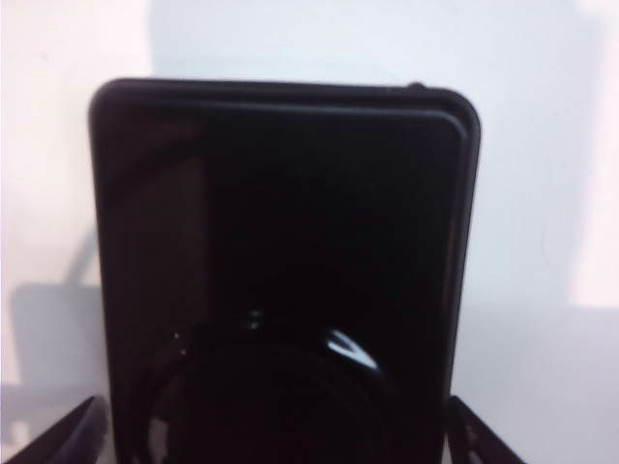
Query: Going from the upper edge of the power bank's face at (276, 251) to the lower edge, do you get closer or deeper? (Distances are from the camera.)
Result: deeper
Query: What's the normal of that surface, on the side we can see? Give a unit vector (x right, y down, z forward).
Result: (-0.05, 0.15, -0.99)
